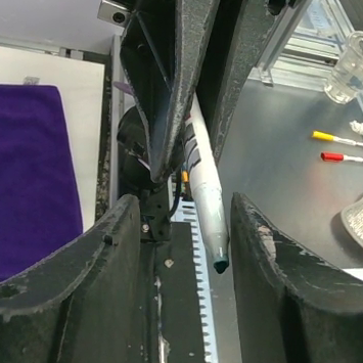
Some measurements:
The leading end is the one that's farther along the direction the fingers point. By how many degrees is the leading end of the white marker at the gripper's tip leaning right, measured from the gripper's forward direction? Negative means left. -6
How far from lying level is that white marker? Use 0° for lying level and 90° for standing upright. 13 deg.
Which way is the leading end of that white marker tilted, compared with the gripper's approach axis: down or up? Down.
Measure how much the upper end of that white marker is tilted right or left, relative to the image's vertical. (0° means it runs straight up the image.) Left by 11 deg.
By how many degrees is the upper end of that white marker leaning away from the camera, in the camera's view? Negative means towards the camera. 46
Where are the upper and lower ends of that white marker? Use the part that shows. x=188, y=96 and x=222, y=273
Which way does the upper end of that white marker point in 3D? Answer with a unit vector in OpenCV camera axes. [-0.10, -0.70, 0.70]
